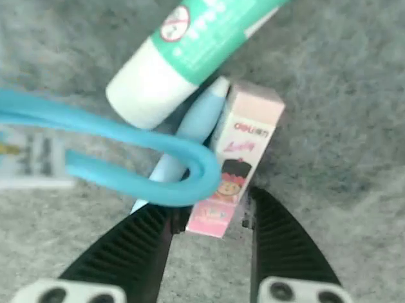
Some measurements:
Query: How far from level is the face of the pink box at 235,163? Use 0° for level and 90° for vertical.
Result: 2°
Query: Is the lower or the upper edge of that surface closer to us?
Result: The upper edge
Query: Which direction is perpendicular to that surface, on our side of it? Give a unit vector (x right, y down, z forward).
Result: [-0.02, 0.54, -0.84]
